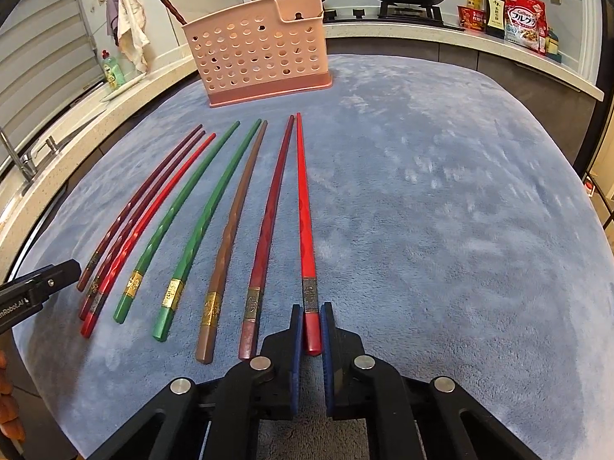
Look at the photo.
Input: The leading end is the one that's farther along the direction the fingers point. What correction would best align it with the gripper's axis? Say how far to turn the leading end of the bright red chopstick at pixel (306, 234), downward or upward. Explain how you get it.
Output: Ends: upper (298, 112); lower (314, 355)
Axis, lower to upper (right, down, forward): (-0.05, -0.76, 0.65)
Fingers: (0.02, -0.18, 0.98)
Result: turn it 39° down
